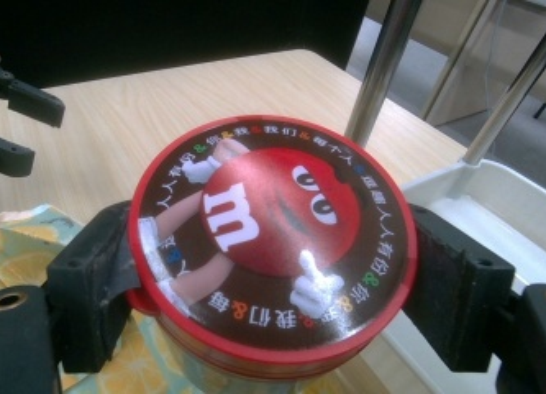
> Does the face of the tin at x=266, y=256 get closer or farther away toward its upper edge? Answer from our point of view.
farther away
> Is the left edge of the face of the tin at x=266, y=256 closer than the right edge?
yes
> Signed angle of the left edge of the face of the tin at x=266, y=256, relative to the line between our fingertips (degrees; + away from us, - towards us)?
-3
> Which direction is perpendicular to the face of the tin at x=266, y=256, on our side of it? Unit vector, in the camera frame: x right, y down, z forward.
[0.16, -0.55, -0.82]
